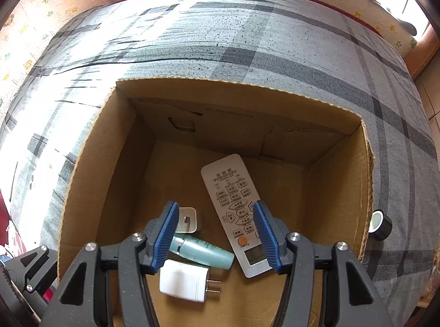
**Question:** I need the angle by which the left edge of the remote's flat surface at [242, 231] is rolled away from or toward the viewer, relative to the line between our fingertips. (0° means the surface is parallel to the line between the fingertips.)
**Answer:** 3° away

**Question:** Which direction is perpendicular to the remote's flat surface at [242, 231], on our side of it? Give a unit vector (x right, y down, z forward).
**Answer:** (-0.04, -0.22, -0.98)

